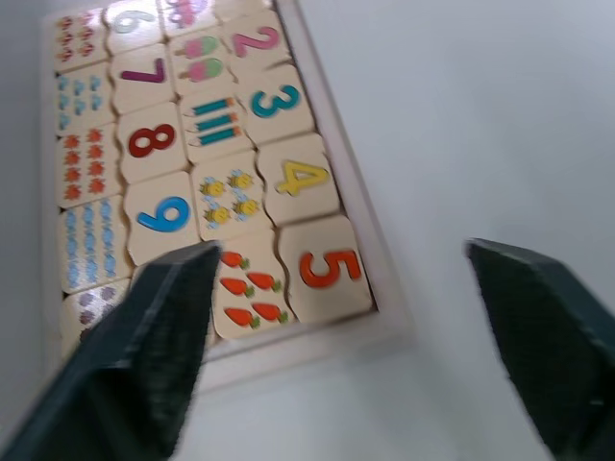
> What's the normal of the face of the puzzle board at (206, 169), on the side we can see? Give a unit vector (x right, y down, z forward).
(-0.10, -0.31, -0.95)
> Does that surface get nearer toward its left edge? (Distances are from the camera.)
no
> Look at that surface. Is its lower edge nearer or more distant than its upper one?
nearer
